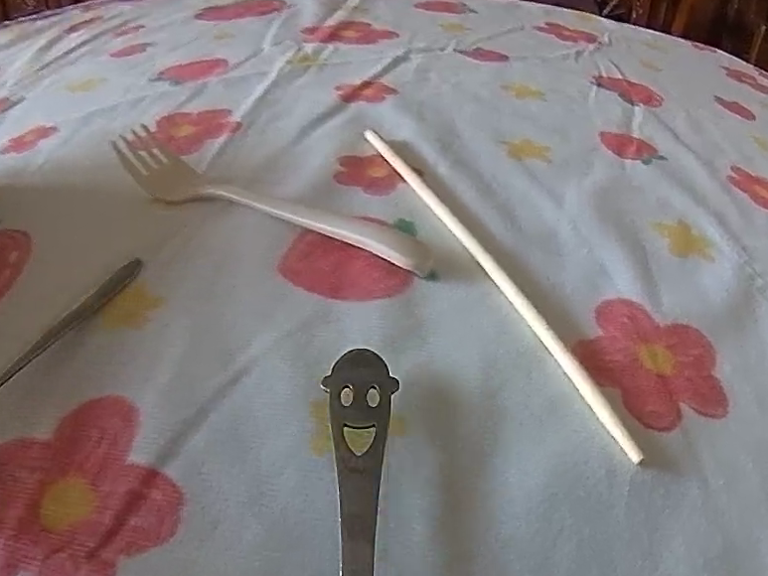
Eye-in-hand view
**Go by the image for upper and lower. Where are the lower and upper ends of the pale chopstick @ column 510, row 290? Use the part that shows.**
column 640, row 464 and column 365, row 131

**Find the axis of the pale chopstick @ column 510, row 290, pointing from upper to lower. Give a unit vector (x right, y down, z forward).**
[0.39, 0.60, -0.69]

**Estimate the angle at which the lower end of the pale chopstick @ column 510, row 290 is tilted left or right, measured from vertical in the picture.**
39 deg right.

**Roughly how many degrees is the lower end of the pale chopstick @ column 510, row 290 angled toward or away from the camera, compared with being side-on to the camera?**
42 deg toward.

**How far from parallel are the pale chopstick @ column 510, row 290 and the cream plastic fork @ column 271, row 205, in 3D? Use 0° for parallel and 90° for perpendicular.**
32 deg.

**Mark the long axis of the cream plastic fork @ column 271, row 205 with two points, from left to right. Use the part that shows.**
column 105, row 163 and column 433, row 261

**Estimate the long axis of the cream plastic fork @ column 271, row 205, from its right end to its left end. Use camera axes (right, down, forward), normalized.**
[-0.82, -0.34, 0.45]

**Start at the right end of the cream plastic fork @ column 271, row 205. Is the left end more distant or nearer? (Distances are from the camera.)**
More distant.

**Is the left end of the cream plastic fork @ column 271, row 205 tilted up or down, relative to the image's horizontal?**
Up.

